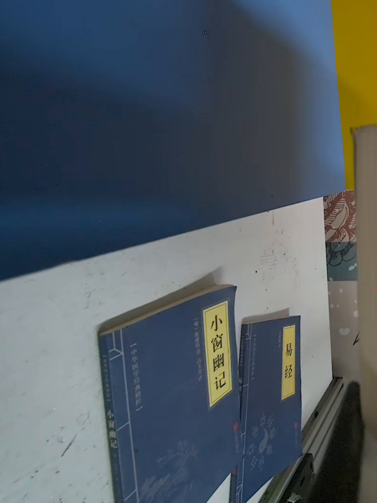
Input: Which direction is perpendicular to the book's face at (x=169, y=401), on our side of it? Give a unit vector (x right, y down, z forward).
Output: (0.70, 0.01, -0.71)
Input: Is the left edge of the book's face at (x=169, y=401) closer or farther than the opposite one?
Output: Closer
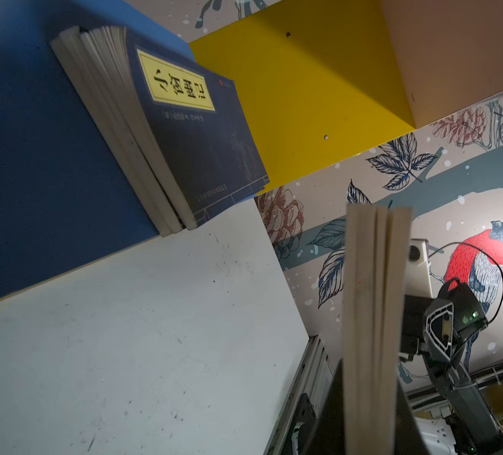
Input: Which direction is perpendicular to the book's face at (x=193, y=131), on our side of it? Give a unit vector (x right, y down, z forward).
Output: (0.88, -0.24, -0.41)
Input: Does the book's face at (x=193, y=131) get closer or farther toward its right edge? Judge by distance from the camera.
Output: Farther
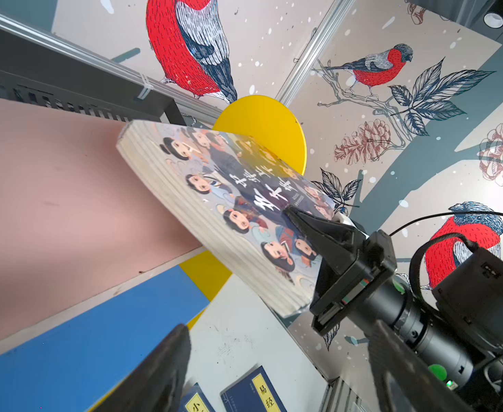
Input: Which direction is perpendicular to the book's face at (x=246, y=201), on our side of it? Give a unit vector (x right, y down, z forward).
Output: (0.55, -0.70, -0.46)
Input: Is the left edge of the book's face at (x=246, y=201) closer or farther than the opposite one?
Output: Closer
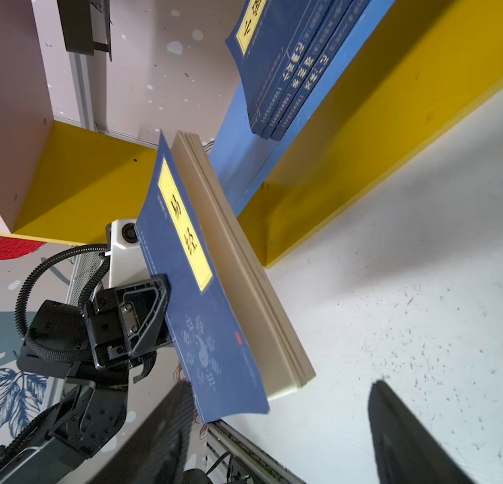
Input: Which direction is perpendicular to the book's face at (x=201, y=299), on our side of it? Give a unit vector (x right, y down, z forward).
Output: (-0.79, 0.13, -0.60)
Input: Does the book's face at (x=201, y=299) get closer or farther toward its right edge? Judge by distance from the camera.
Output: Closer
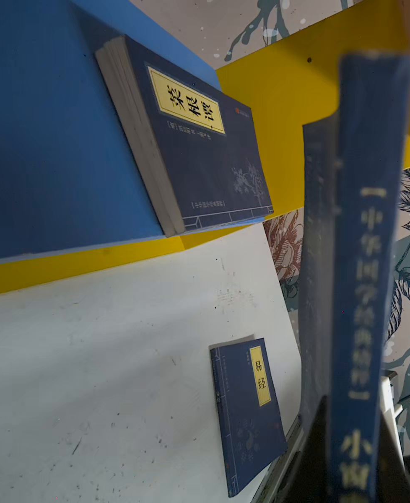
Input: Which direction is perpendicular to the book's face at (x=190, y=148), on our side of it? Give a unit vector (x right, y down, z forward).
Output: (0.79, -0.20, -0.58)
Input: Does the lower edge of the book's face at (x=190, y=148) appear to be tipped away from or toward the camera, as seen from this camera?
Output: Toward the camera
